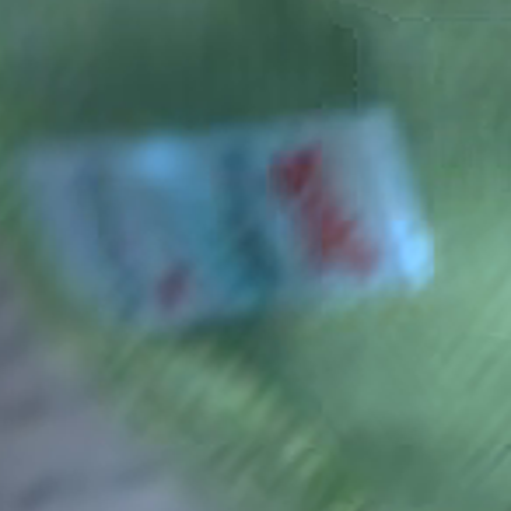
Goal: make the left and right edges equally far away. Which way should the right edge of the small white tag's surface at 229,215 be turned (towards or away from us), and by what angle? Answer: Turn it away from us by 6°
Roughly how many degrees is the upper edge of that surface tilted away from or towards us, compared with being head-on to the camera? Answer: Towards by 12°
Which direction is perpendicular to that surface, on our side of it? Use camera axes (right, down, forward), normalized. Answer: (-0.08, 0.24, -0.97)
